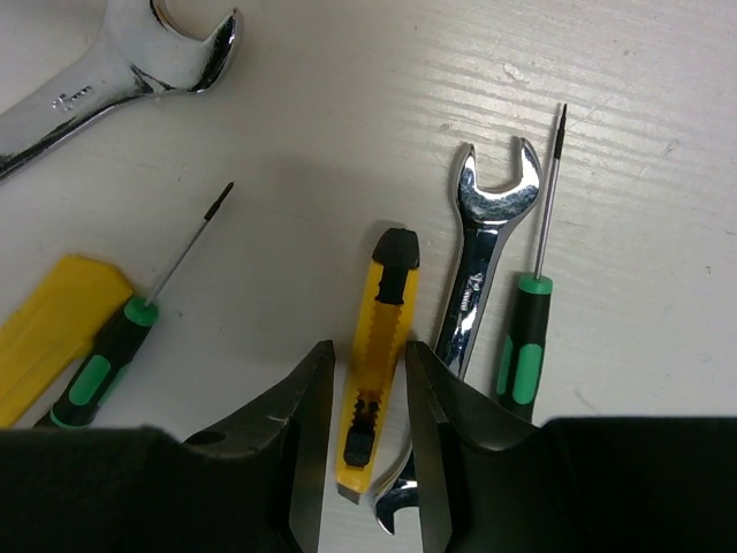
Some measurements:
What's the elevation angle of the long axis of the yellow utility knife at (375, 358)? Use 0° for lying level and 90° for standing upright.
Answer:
0°
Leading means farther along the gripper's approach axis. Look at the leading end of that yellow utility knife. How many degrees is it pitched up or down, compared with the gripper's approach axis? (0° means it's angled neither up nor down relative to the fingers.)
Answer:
Up by 62°
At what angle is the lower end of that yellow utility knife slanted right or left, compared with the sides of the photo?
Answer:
Left by 12°
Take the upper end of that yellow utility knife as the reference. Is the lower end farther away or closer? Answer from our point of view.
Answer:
Farther away
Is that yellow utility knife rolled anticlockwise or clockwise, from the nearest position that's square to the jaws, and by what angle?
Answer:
Clockwise by 13°
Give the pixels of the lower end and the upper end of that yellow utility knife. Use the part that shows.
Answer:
(343, 500) and (403, 228)
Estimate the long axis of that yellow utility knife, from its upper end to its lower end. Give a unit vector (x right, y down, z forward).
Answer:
x=-0.18, y=0.92, z=0.34
